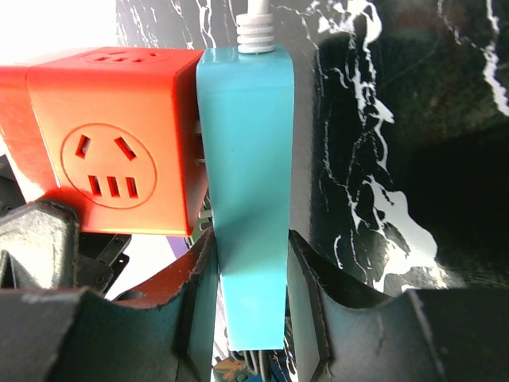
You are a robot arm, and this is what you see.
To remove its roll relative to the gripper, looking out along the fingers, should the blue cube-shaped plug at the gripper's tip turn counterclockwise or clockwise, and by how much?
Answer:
turn it 1 degree CW
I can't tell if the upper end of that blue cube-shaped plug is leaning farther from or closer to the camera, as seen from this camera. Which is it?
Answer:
closer
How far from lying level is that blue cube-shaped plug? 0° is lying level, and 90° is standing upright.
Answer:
0 degrees
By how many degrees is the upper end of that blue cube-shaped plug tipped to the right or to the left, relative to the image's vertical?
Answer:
3 degrees left
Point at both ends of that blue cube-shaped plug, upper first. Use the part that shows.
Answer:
(242,47) and (257,349)
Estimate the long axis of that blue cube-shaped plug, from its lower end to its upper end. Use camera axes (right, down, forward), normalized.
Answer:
x=-0.03, y=-0.82, z=-0.57
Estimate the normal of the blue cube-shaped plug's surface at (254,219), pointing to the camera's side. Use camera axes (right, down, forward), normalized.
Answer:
x=0.06, y=0.57, z=-0.82
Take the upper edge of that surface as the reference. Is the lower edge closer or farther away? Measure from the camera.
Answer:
farther away
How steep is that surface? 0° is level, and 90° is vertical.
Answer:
64 degrees
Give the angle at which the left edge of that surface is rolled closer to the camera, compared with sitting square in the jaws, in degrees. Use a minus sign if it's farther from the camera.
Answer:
4
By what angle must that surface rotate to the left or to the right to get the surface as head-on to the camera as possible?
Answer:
turn it 4 degrees left
